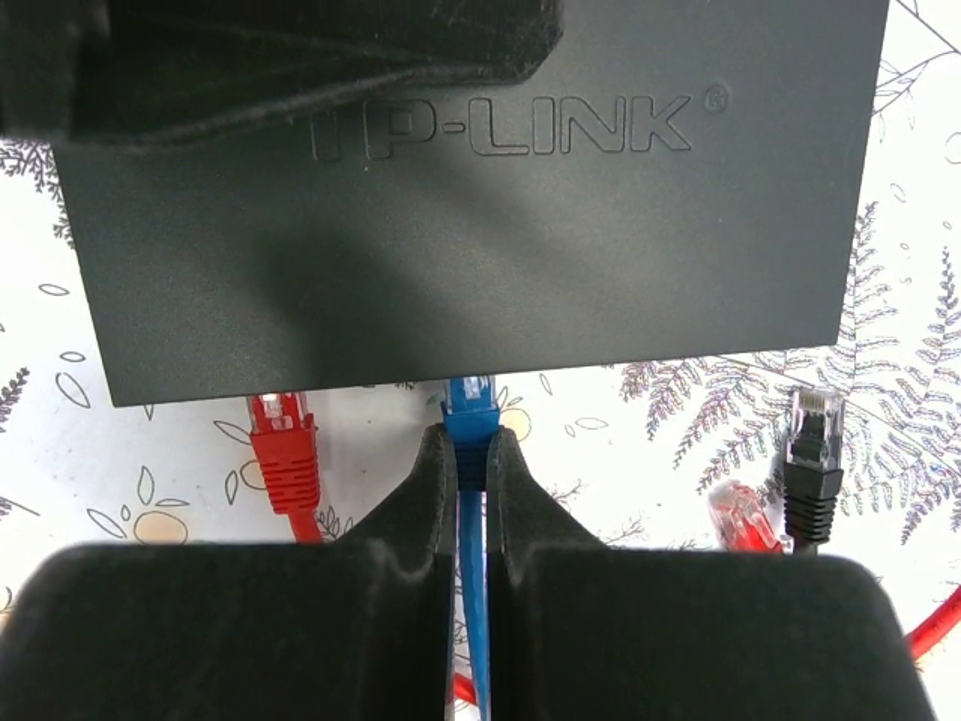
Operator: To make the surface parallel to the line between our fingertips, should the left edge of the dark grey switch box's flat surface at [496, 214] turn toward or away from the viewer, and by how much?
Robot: Turn it 8 deg away from the viewer
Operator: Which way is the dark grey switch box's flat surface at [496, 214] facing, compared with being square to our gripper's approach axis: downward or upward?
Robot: Up
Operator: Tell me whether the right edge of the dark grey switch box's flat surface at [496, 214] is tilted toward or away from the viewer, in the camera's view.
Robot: Away
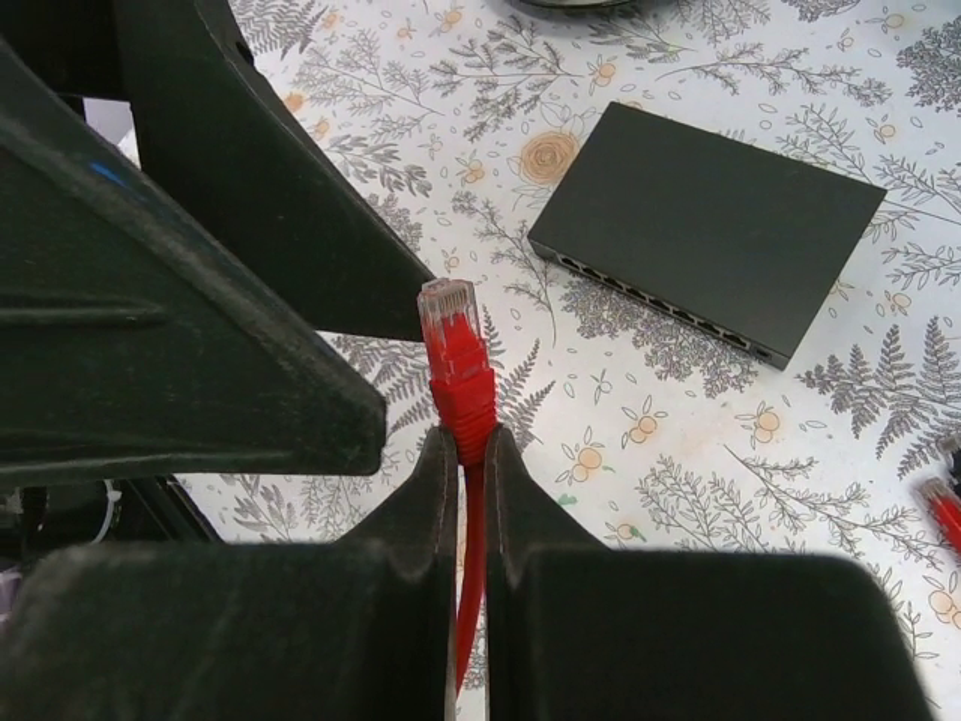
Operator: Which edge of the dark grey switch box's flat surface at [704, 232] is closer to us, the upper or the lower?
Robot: Lower
